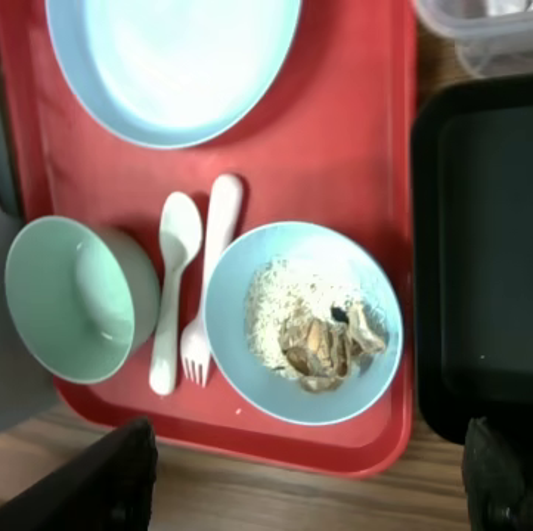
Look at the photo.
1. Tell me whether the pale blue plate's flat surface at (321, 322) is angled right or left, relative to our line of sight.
Left.
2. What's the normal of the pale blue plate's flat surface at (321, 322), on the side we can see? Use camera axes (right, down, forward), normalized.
(-0.32, 0.03, -0.95)
